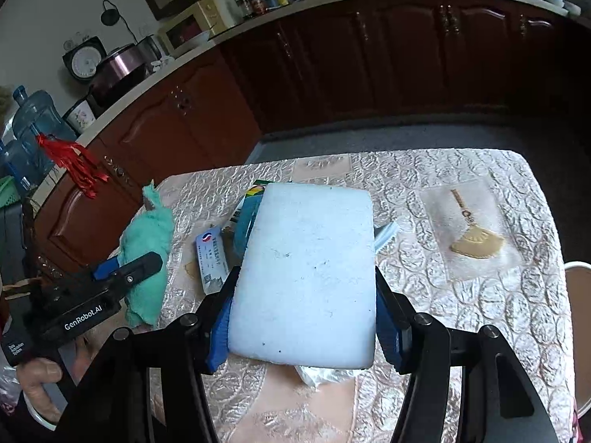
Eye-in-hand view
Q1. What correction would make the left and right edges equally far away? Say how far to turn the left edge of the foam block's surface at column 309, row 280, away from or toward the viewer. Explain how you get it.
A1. Normal (right, down, forward): x=0.06, y=-0.58, z=-0.81
Result: turn it 7 degrees away from the viewer

